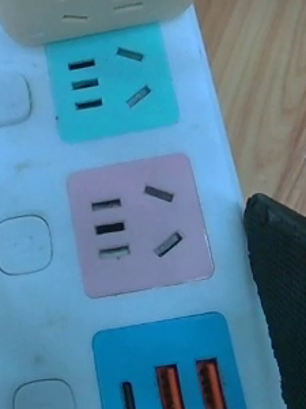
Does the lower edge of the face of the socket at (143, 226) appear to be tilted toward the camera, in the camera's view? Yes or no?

Yes

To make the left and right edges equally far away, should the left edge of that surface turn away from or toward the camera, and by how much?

Turn it away from the camera by 1°

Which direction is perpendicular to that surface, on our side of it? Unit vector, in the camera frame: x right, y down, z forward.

x=0.03, y=-0.19, z=-0.98

